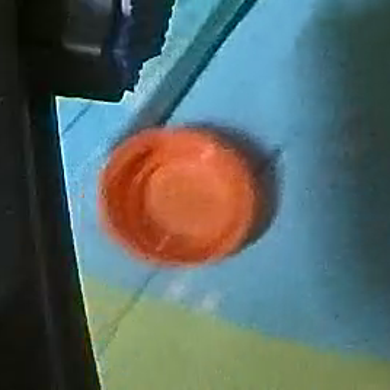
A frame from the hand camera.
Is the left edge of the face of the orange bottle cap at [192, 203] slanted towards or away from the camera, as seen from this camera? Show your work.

Normal (right, down, forward): [-0.43, 0.09, -0.90]
Result: Away

